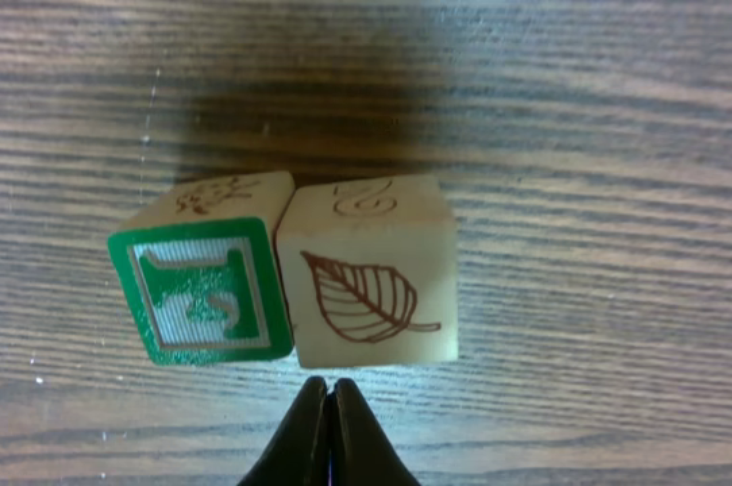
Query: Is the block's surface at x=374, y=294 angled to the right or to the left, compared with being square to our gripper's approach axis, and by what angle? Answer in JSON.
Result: {"direction": "left", "degrees": 3}
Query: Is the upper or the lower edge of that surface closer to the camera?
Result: upper
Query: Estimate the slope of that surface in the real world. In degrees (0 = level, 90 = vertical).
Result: 1°
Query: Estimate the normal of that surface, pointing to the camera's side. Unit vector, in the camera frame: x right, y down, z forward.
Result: [0.01, 0.40, -0.92]
